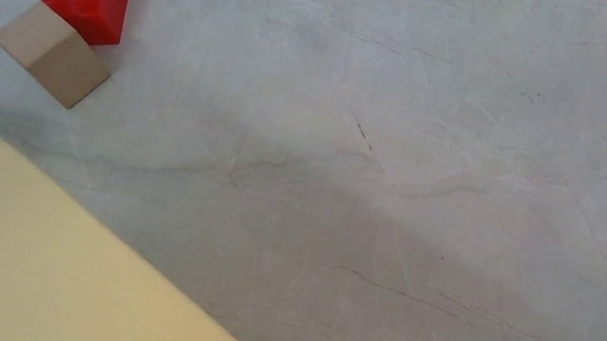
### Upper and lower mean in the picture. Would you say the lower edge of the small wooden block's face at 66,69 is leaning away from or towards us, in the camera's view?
away

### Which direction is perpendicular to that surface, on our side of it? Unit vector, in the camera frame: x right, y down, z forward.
x=0.68, y=0.52, z=-0.51

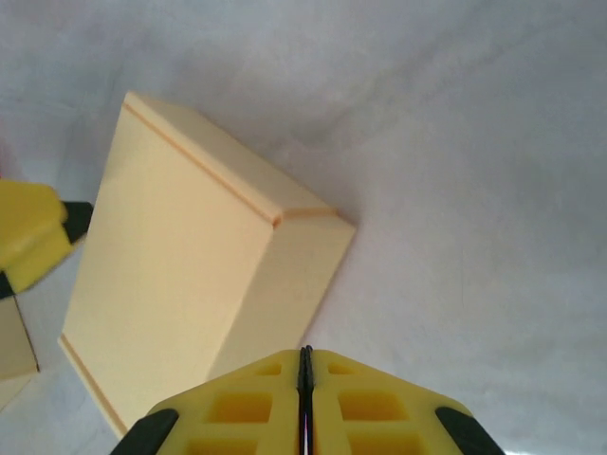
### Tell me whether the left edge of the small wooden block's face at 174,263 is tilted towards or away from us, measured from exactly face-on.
away

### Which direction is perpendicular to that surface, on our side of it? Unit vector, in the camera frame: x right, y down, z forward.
x=-0.55, y=0.06, z=-0.83

